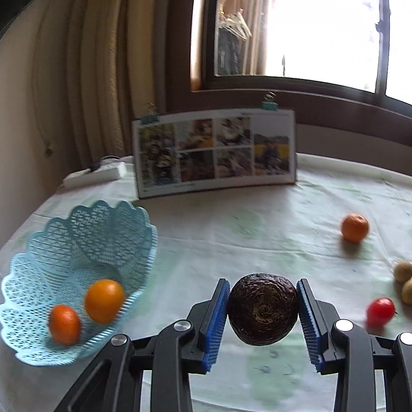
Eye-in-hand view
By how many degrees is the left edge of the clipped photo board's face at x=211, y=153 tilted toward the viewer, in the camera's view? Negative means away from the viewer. 1
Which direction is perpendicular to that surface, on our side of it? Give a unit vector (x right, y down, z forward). [0.00, 0.22, -0.98]
